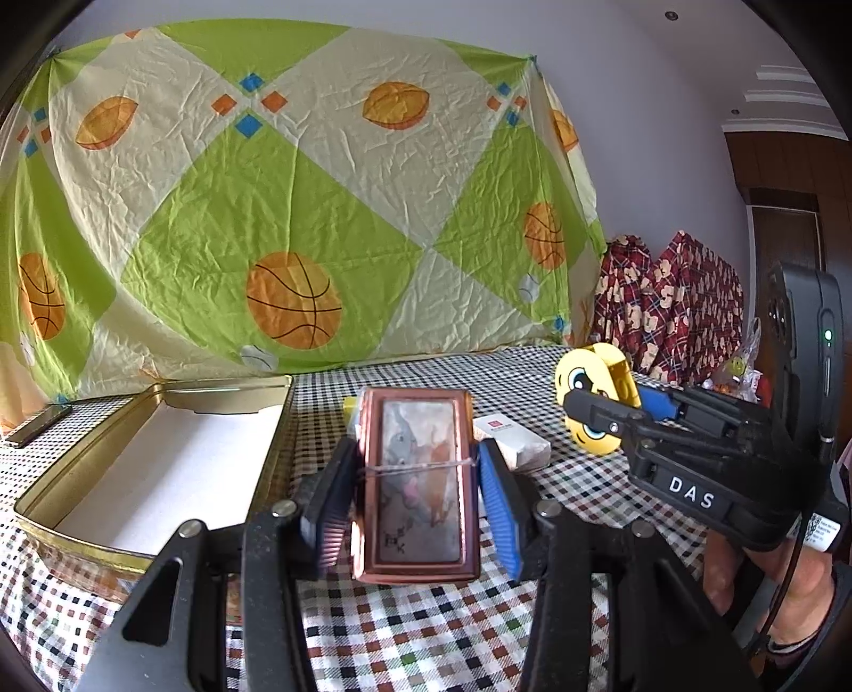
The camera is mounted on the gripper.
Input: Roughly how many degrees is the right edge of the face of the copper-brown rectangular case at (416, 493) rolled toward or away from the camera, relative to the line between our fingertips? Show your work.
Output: Normal (right, down, forward): (0.12, -0.57, -0.81)
Line between the fingertips: (1.00, 0.01, 0.04)
Result: 5 degrees away from the camera
